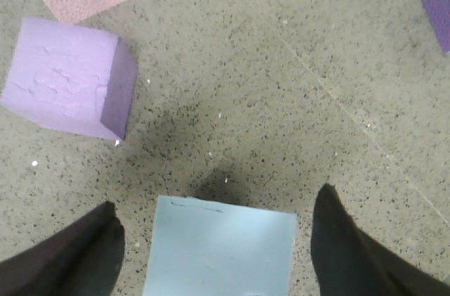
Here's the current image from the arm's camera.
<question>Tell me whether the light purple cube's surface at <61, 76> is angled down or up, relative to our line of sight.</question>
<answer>up</answer>
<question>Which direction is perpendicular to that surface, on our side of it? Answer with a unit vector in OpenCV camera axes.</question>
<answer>x=0.08, y=-0.17, z=-0.98</answer>
